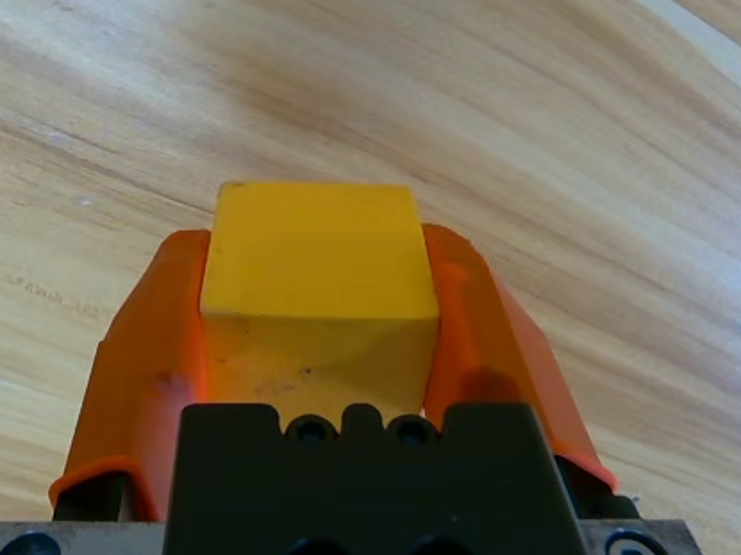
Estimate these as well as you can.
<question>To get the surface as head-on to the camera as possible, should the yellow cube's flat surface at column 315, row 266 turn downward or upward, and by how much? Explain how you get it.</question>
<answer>Normal (right, down, forward): (0.06, -0.67, -0.74)
Result: turn it 43° down</answer>
